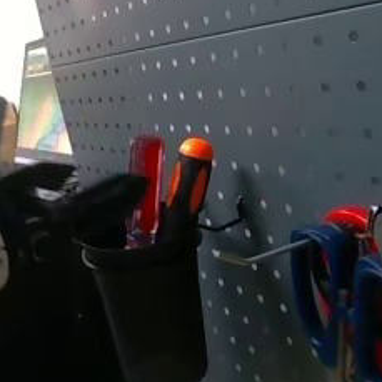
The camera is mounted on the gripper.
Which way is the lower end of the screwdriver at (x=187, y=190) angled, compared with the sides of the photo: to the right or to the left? Left.
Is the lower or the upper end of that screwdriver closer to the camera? Lower.
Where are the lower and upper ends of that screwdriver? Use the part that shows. (x=171, y=241) and (x=202, y=138)
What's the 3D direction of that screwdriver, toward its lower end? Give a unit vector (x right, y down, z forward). x=-0.28, y=0.94, z=-0.17
